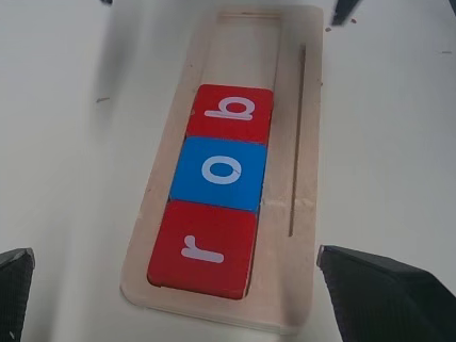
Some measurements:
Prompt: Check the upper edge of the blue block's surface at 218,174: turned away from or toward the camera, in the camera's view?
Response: Away from the camera

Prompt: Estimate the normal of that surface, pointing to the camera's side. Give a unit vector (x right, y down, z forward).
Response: (0.02, -0.65, -0.76)

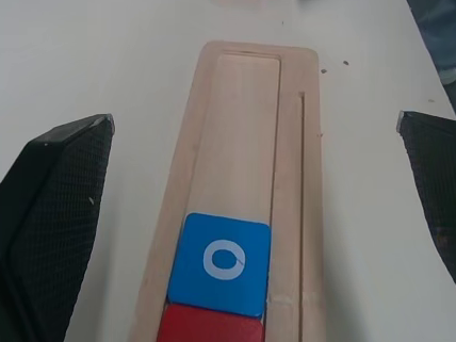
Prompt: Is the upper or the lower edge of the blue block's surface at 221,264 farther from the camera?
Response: The upper edge

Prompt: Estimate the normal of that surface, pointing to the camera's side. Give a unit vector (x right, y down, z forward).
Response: (-0.03, -0.54, -0.84)

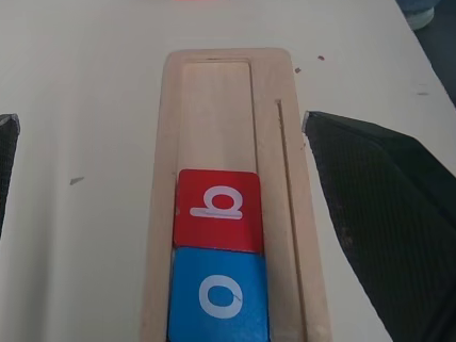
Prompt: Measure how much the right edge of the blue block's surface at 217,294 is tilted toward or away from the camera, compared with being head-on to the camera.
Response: 1 degree toward the camera

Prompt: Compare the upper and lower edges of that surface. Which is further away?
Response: The upper edge

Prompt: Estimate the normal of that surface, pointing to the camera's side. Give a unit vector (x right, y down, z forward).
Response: (0.00, -0.48, -0.88)

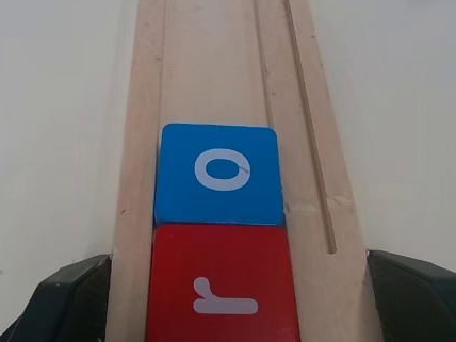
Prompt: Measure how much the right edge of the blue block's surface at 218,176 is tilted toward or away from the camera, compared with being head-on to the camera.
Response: 3 degrees away from the camera

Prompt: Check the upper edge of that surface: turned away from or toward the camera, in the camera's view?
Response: Away from the camera

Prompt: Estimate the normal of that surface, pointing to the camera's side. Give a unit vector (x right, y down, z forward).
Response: (0.07, -0.59, -0.81)

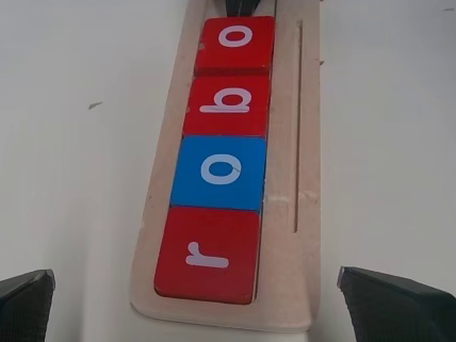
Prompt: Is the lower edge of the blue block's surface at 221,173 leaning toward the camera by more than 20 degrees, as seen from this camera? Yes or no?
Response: Yes

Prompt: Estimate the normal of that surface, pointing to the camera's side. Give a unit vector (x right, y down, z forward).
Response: (-0.07, -0.60, -0.80)

